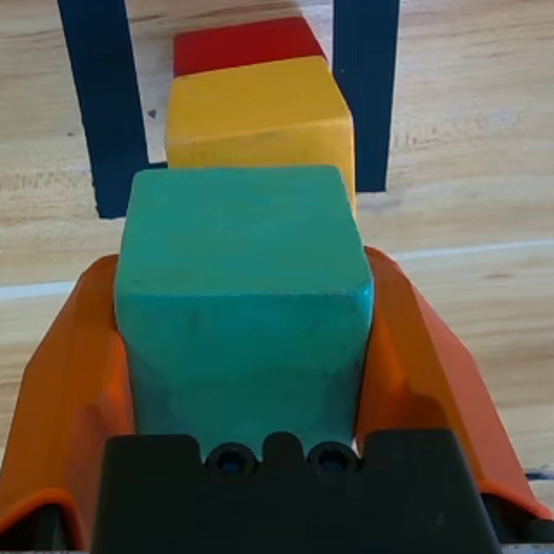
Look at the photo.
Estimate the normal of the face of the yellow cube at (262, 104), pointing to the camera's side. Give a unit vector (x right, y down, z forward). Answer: x=-0.07, y=-0.78, z=-0.63
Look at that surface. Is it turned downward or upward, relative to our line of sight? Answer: Upward.
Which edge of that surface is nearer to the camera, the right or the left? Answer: The right edge.
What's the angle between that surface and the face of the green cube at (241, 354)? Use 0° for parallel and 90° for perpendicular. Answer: 86°.
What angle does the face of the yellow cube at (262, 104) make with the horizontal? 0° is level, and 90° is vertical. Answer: 89°.
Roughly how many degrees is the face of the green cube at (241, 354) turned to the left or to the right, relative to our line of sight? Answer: 3° to the right.
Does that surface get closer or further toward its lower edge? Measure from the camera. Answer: Further.
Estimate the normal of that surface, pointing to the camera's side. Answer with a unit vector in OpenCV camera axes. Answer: x=0.08, y=0.56, z=-0.82
